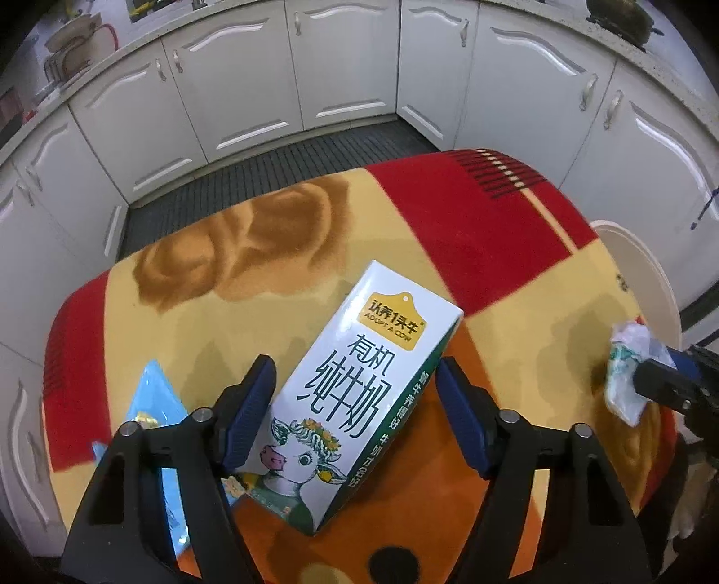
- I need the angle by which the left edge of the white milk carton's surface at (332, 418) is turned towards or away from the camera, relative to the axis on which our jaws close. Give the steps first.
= Normal (right, down, forward): x=-0.05, y=-0.40, z=-0.91
Line between the fingertips: x=1.00, y=0.01, z=0.03
Result: away by 4 degrees
